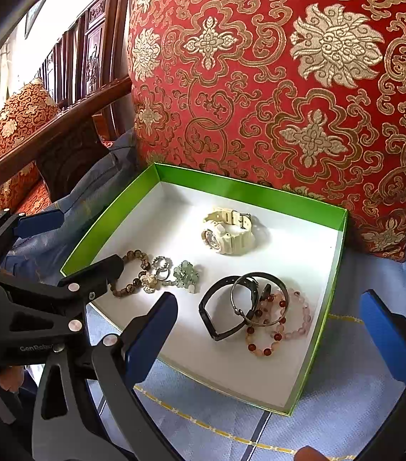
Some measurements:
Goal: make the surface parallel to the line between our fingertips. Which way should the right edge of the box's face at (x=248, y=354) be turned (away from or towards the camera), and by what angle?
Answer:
0°
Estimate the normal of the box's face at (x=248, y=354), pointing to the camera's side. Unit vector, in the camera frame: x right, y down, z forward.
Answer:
(-0.23, -0.62, -0.75)
